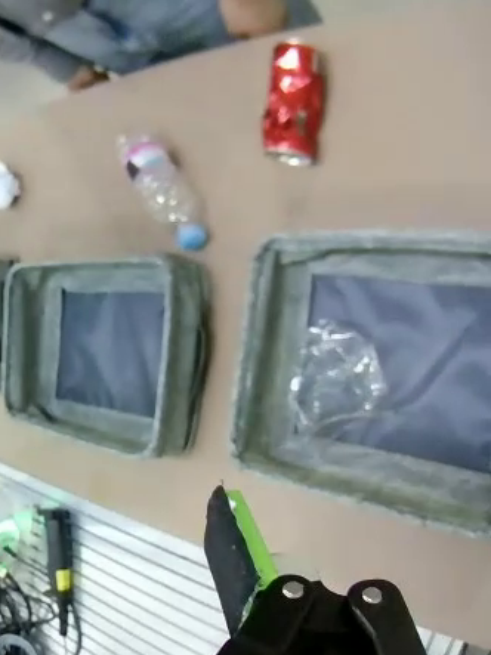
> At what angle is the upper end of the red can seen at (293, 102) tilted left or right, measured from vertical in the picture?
7 degrees right
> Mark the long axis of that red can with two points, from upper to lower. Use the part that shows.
(299, 41) and (284, 163)
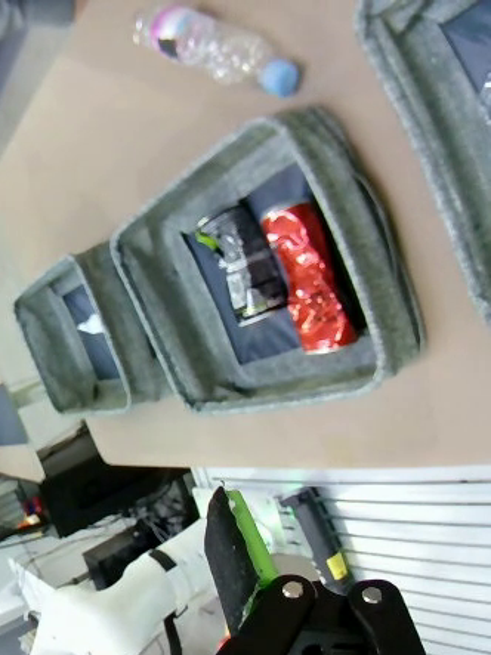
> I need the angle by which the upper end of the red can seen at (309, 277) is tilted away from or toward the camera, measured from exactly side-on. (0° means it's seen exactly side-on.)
6 degrees toward the camera
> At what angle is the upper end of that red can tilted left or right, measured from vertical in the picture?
15 degrees left
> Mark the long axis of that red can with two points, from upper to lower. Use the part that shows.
(288, 204) and (327, 352)
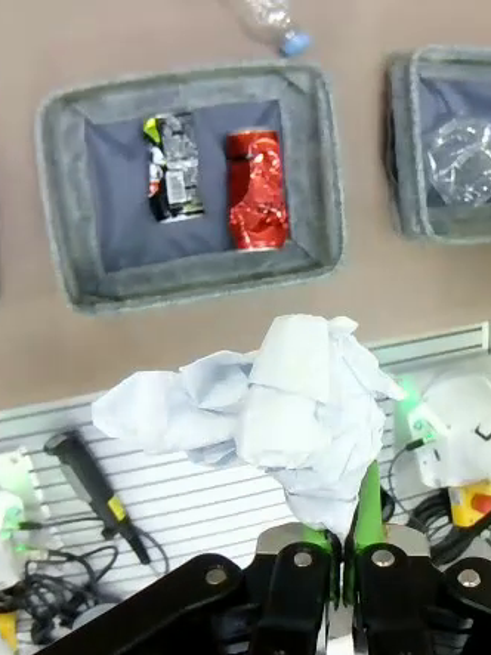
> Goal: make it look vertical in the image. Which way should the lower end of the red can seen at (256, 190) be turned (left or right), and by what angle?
turn it 6 degrees left
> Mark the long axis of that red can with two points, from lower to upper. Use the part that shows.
(262, 251) and (250, 129)
